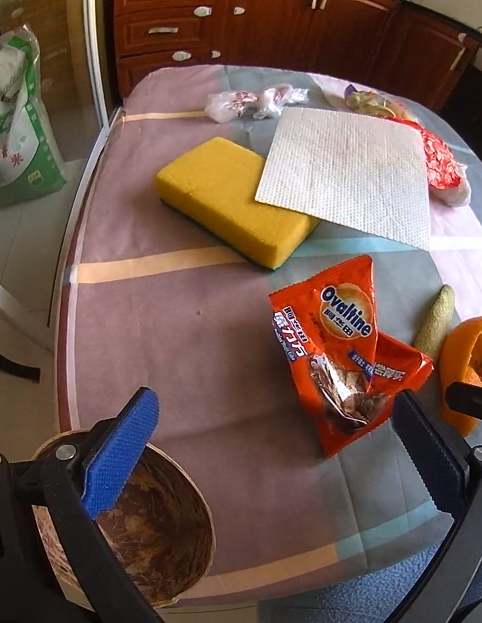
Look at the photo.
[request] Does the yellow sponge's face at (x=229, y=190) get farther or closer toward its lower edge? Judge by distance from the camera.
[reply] closer
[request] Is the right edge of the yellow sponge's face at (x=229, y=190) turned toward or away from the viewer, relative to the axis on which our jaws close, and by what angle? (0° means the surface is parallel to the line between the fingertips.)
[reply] 8° away from the viewer
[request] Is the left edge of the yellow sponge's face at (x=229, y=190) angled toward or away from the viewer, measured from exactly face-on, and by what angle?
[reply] 3° toward the viewer
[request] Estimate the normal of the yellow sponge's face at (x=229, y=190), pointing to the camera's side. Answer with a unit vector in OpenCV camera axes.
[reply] (0.06, -0.41, -0.91)
